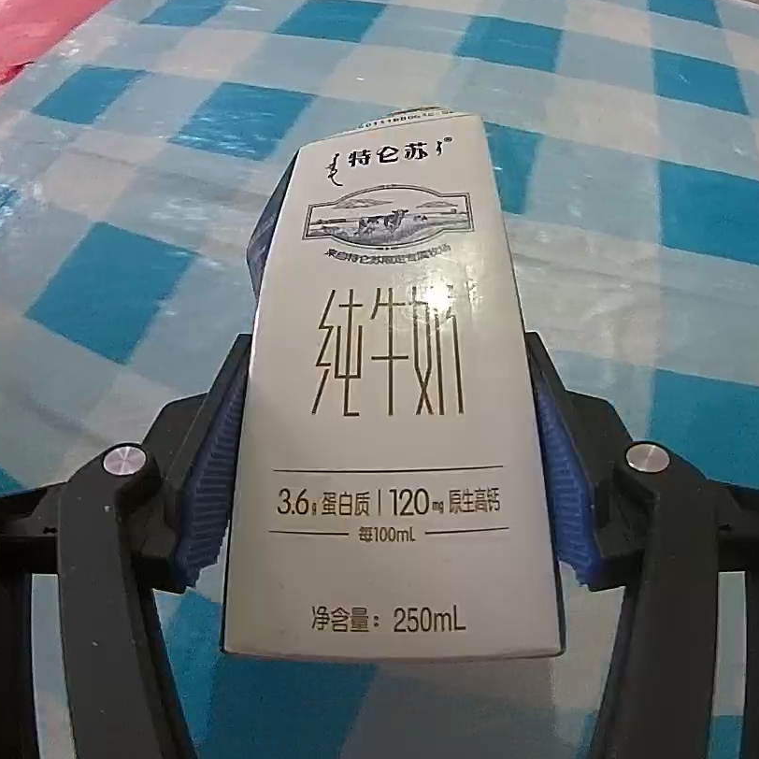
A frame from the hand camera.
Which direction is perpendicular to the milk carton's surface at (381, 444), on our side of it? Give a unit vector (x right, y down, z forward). (-0.09, -0.47, -0.88)
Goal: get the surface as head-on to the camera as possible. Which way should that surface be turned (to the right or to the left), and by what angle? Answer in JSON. {"turn": "right", "degrees": 6}
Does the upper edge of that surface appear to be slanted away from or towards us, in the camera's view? away
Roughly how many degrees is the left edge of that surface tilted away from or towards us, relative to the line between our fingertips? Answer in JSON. {"direction": "away", "degrees": 4}
